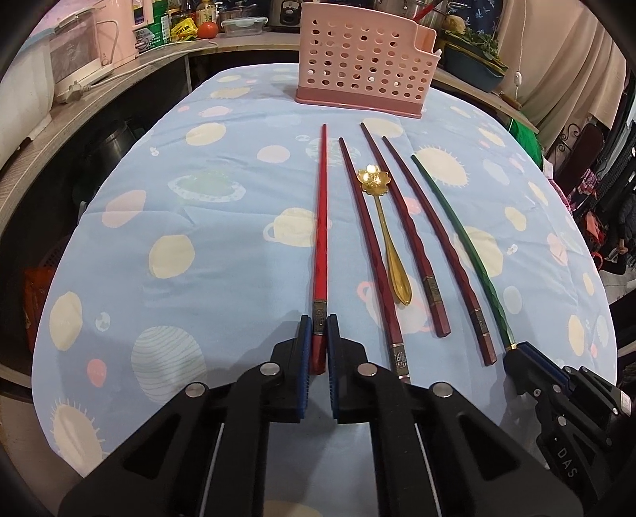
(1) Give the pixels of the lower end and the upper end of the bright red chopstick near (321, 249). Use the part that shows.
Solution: (317, 374) and (324, 124)
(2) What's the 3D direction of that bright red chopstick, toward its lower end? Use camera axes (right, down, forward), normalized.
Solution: [-0.03, 0.85, -0.53]
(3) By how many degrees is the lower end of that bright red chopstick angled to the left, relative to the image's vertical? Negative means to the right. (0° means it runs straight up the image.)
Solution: 2
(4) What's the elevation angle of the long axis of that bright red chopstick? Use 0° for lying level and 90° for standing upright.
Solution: 0°
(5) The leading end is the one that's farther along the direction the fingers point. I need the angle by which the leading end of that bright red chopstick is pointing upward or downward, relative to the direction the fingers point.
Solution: Upward by 42°
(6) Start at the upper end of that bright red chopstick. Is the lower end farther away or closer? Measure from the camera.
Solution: Closer
